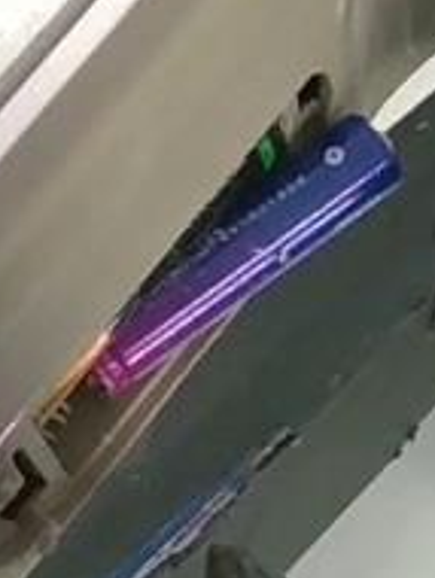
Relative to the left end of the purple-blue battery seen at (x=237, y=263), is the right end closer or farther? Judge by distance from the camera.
farther
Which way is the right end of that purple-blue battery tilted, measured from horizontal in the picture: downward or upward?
upward
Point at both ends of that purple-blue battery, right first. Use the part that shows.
(x=388, y=142) and (x=93, y=379)
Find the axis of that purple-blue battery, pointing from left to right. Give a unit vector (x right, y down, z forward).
[0.75, -0.61, 0.25]
